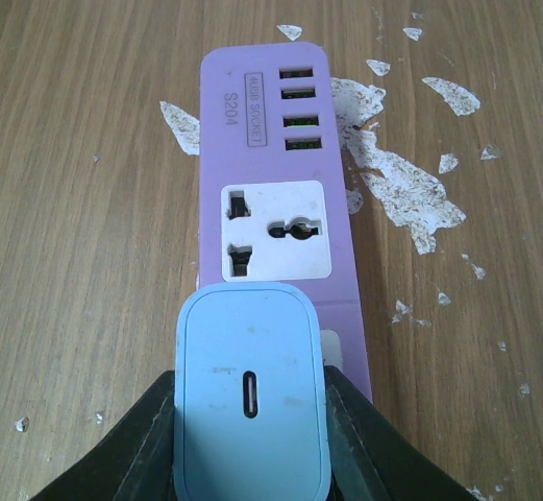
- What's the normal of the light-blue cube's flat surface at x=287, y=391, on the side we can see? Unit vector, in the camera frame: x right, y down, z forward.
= [0.06, -0.32, -0.94]
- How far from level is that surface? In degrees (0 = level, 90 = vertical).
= 4°
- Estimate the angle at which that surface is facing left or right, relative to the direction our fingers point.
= right by 1°
